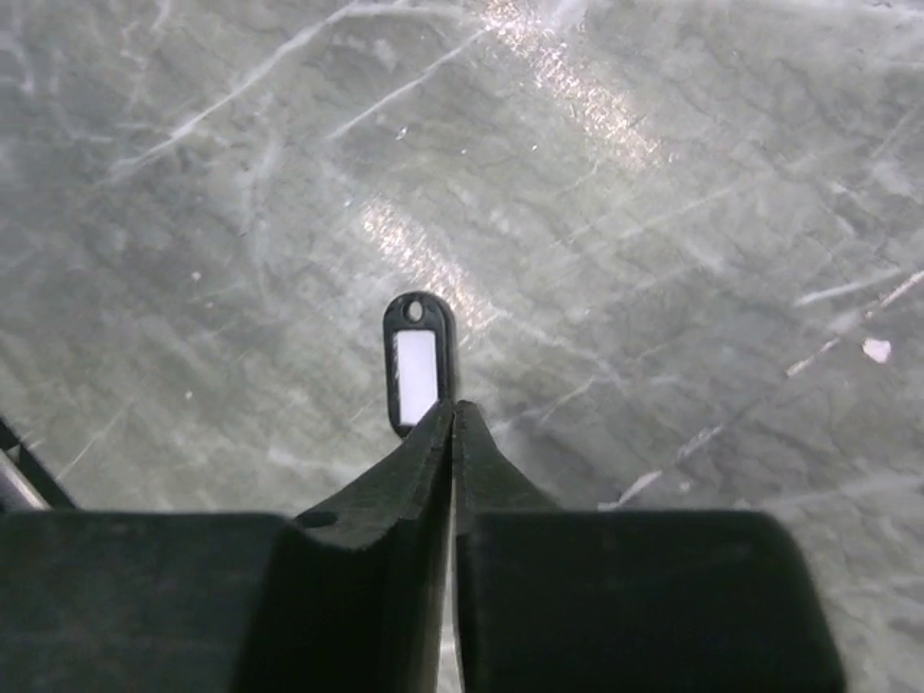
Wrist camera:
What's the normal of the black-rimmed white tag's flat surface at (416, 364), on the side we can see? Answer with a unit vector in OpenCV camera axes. [-0.35, 0.15, -0.93]
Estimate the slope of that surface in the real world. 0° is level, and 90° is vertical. 4°
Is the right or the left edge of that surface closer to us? the right edge
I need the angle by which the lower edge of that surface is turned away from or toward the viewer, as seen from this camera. away from the viewer by 11°
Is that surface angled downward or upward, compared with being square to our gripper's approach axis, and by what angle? upward by 41°
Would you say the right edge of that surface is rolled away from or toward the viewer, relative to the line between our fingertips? toward the viewer
